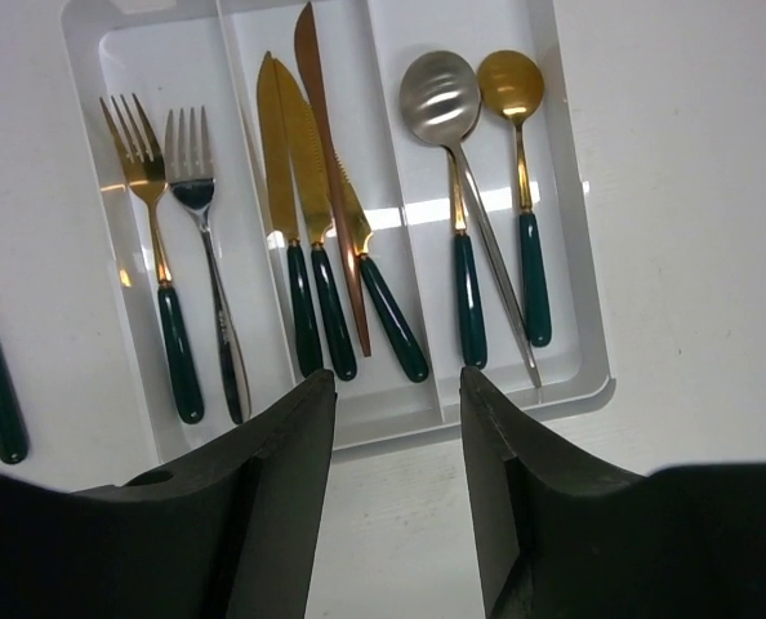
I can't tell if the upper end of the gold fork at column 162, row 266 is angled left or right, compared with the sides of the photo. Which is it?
Left
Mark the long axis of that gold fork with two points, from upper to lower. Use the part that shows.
column 129, row 94 and column 193, row 423
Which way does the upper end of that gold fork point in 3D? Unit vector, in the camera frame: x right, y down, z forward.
[-0.17, -0.98, -0.04]
